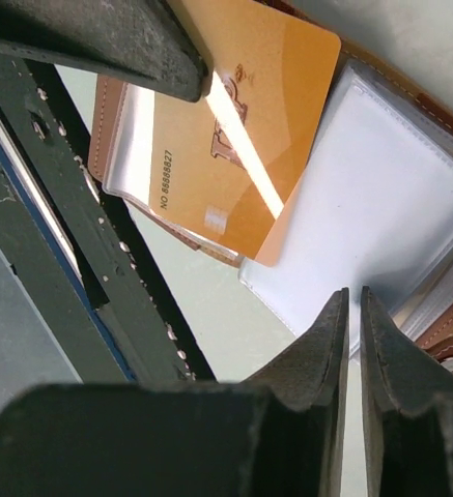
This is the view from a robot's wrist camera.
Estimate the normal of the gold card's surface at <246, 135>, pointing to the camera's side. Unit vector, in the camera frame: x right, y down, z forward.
(-0.46, 0.52, -0.72)
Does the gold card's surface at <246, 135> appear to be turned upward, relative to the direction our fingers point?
Yes.
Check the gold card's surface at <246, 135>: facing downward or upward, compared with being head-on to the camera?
Down.
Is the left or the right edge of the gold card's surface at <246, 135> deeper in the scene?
Left.
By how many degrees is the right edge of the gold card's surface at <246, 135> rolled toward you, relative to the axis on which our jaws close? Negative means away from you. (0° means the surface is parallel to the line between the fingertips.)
14
